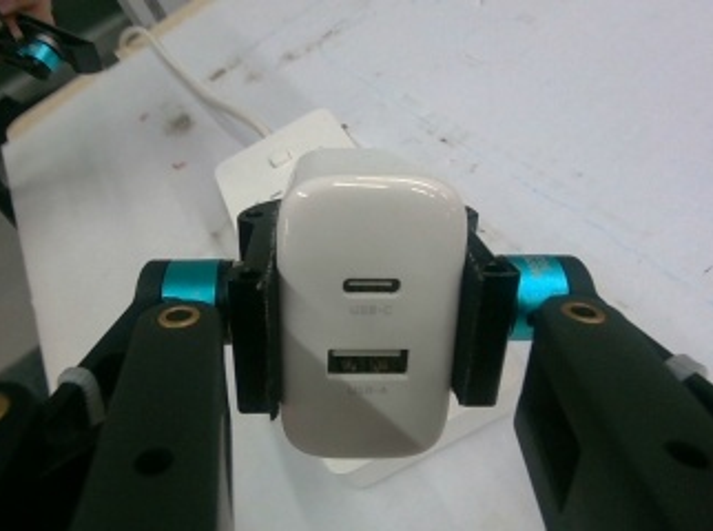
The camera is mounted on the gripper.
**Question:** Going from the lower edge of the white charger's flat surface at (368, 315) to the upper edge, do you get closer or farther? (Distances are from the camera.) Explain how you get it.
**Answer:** Normal (right, down, forward): [0.06, 0.29, -0.95]
Result: Closer.

